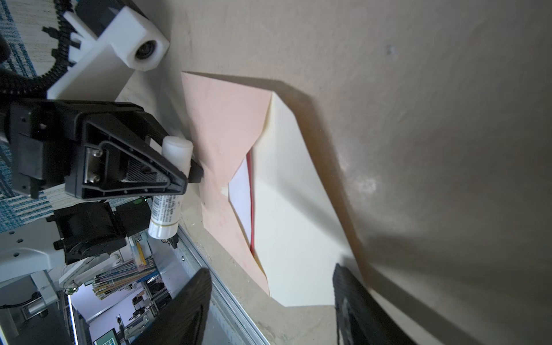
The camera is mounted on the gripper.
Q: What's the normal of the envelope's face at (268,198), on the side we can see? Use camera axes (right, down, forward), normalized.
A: (-0.68, 0.35, -0.65)
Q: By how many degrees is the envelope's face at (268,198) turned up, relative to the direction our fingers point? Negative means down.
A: -2
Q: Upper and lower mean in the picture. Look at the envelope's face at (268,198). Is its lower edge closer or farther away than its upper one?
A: Farther away.
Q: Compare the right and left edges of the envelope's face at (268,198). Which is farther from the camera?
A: The left edge.
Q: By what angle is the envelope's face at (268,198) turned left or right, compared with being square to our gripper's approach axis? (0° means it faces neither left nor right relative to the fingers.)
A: 44° left.
